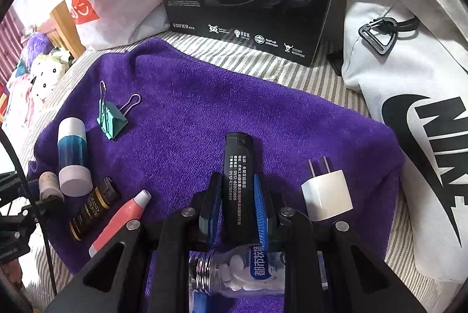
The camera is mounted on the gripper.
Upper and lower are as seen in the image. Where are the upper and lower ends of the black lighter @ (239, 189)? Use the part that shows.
(238, 132) and (240, 246)
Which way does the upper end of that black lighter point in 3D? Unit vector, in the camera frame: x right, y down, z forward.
(-0.01, -0.94, 0.35)
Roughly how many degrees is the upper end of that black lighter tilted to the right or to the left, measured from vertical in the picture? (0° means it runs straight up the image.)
1 degree to the left
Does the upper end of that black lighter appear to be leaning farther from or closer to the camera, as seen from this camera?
farther from the camera
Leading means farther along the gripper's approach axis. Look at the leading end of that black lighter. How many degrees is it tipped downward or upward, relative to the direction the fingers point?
47 degrees upward
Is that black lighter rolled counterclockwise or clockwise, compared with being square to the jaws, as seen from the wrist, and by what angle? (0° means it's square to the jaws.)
1 degree counterclockwise
